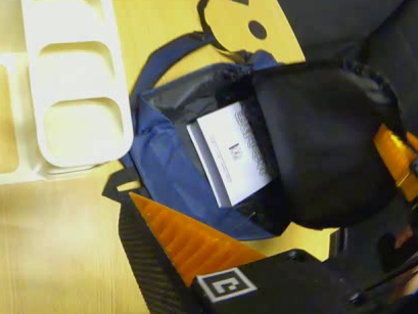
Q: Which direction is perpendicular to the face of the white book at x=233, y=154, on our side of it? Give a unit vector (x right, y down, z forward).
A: (0.55, -0.12, -0.82)
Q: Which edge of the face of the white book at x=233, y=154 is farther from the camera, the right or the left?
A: Right.
